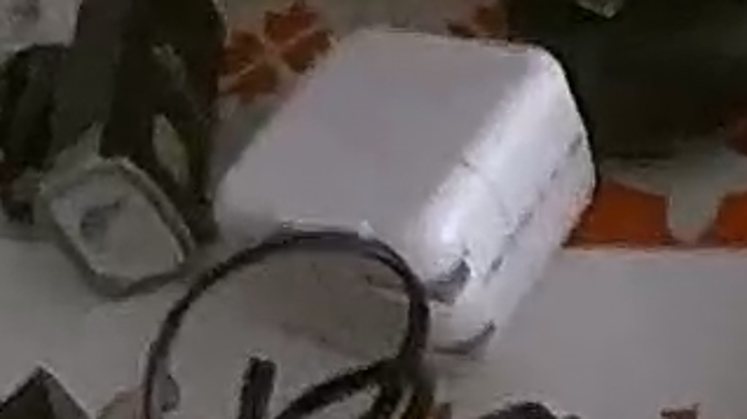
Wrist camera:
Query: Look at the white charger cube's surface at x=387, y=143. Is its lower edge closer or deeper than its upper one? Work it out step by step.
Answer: Normal (right, down, forward): (-0.35, -0.68, -0.65)
Result: closer
